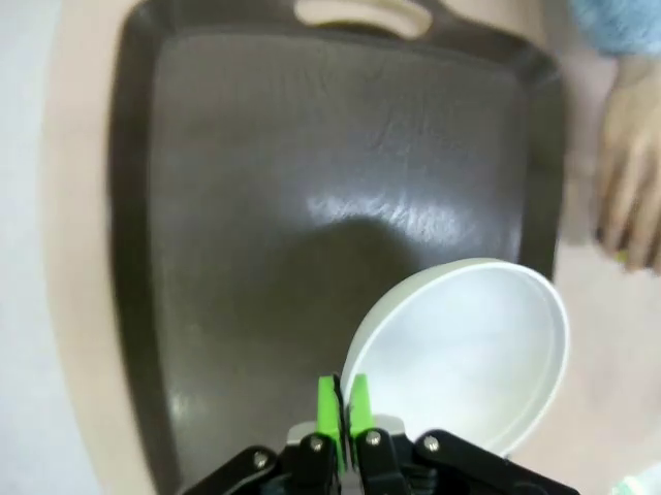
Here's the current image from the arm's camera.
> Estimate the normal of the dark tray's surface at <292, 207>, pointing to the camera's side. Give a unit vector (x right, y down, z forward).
x=0.17, y=0.18, z=-0.97
